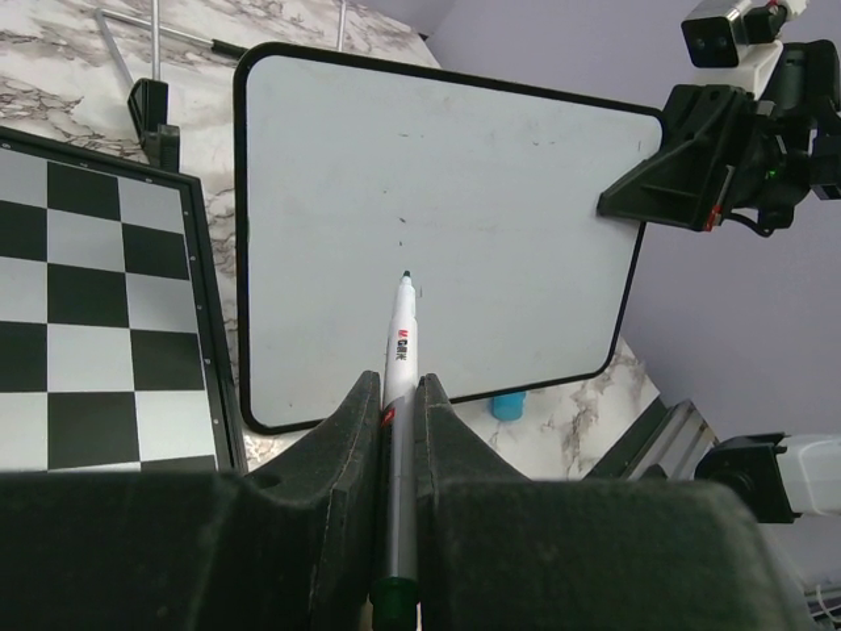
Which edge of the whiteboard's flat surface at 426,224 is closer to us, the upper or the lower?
the upper edge
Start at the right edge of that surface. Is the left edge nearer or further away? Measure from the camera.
nearer
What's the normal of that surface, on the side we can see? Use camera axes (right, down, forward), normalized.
x=0.48, y=0.37, z=-0.79
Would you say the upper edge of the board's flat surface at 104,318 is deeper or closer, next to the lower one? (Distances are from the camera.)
deeper
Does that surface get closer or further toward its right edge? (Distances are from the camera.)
further
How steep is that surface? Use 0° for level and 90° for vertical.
2°
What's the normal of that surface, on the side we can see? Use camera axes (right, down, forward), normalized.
x=0.62, y=-0.51, z=-0.59
